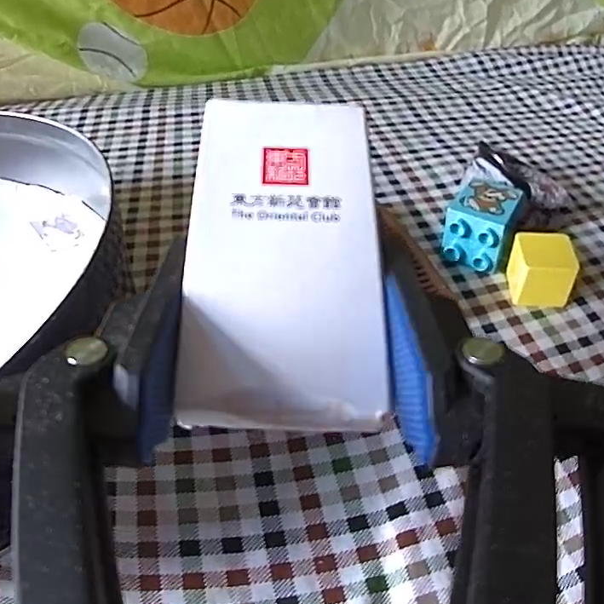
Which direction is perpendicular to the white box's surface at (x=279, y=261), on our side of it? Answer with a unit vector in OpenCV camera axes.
x=0.07, y=-0.33, z=-0.94

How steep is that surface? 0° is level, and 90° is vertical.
25°.

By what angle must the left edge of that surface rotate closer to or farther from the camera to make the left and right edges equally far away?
Turn it 2° farther from the camera.

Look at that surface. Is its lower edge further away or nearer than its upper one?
Nearer.

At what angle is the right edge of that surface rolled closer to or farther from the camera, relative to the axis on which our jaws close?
2° farther.

